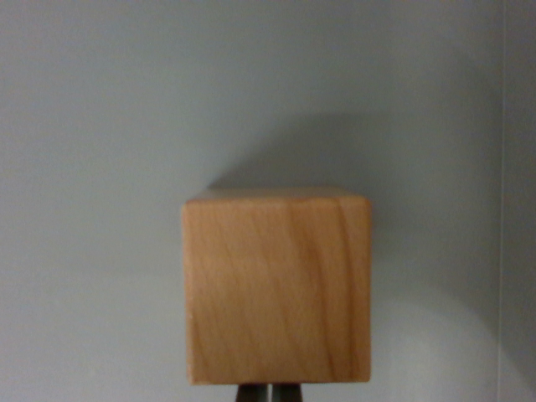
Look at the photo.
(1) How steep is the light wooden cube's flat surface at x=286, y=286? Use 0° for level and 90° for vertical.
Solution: 1°
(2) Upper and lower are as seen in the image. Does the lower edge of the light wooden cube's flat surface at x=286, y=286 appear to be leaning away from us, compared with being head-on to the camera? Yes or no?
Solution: yes
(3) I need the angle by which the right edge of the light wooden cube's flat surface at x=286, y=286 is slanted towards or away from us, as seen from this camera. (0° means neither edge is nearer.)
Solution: away by 2°
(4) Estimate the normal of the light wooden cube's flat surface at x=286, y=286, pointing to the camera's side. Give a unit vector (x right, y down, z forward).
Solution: (0.00, 0.09, -1.00)
